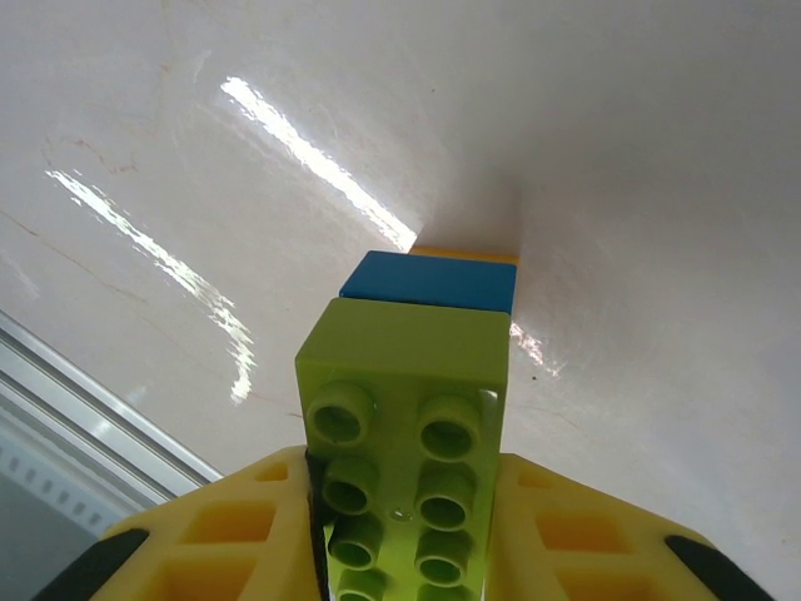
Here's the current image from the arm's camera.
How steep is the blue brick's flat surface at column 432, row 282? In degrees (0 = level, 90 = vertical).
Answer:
88°
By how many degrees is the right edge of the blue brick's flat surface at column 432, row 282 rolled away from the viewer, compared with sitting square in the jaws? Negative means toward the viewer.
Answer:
1
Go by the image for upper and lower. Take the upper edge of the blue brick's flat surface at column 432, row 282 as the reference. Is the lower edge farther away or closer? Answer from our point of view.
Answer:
closer
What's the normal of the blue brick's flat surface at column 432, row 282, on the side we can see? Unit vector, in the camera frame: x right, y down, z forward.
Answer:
(0.03, -0.87, -0.48)
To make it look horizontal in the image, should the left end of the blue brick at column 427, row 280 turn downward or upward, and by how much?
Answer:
turn it 6° down
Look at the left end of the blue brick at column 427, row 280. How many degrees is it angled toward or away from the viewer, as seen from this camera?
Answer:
6° away
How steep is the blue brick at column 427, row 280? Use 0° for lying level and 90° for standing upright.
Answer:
4°
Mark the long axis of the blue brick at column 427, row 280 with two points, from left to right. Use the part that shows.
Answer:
column 341, row 271 and column 514, row 290
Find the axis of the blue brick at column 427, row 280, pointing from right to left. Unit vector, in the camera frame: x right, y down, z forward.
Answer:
(-0.98, -0.11, 0.15)
